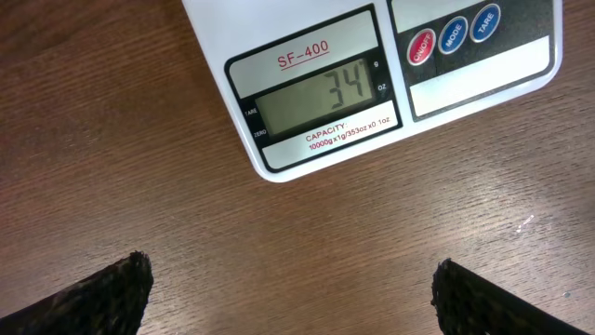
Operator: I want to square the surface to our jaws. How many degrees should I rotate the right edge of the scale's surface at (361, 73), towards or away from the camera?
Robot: turn it towards the camera by 4 degrees
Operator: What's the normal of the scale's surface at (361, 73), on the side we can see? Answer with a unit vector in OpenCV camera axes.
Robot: [0.06, 0.34, -0.94]
